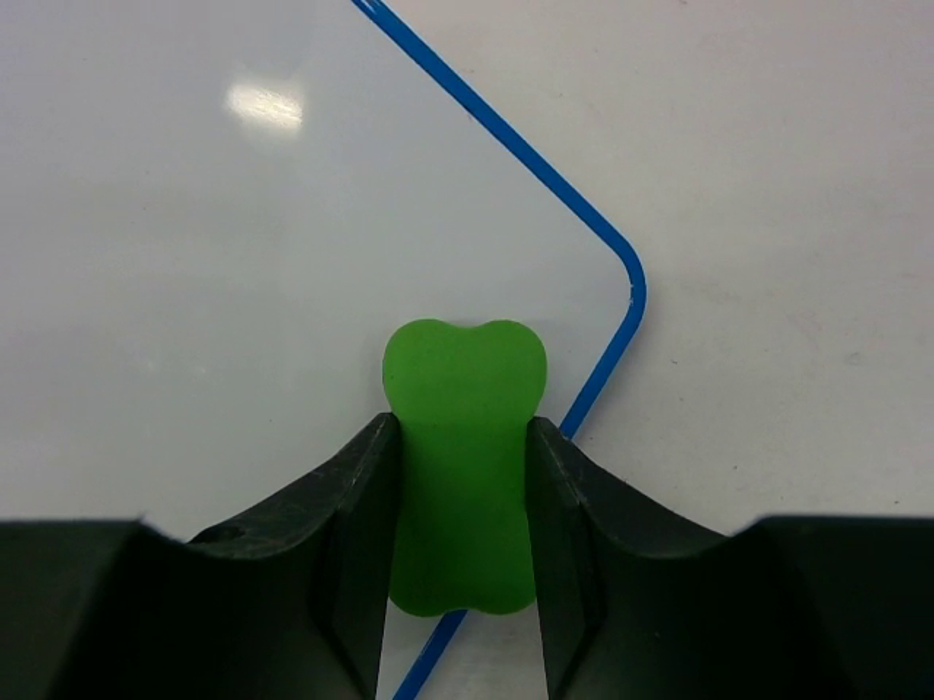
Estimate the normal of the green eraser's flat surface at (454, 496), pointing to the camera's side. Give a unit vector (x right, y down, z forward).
(0.01, 0.01, -1.00)
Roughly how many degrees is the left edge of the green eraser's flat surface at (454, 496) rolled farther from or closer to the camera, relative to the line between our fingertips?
0 deg.
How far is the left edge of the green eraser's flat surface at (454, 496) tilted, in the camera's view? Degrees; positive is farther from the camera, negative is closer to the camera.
0
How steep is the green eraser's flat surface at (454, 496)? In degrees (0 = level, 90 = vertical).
25 deg.
